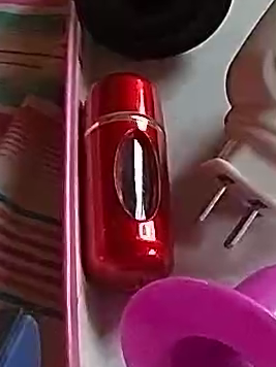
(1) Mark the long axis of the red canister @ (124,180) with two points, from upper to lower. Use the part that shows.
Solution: (120,72) and (129,288)
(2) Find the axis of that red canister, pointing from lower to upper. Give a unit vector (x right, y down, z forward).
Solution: x=-0.04, y=-0.85, z=0.53
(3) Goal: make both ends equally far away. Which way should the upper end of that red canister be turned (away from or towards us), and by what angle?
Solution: turn it 33 degrees towards us
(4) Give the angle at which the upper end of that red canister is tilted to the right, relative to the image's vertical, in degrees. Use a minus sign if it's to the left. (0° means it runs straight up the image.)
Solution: -2
